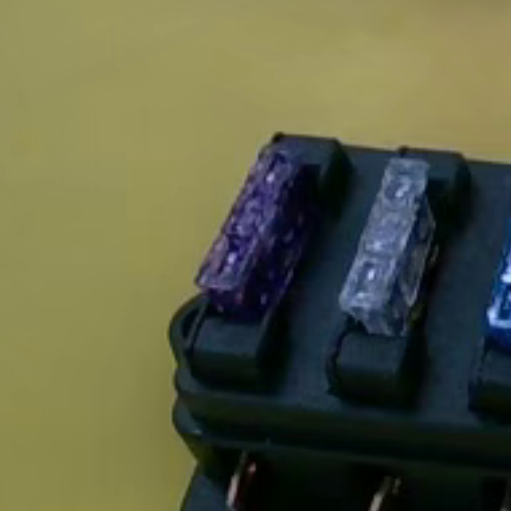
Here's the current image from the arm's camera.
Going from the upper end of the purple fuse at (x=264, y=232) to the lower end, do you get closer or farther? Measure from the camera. closer
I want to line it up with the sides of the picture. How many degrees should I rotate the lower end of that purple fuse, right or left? turn it right by 23 deg
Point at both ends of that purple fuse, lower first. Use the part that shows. (x=227, y=317) and (x=299, y=150)
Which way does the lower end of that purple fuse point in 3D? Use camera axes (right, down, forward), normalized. x=-0.32, y=0.85, z=-0.43
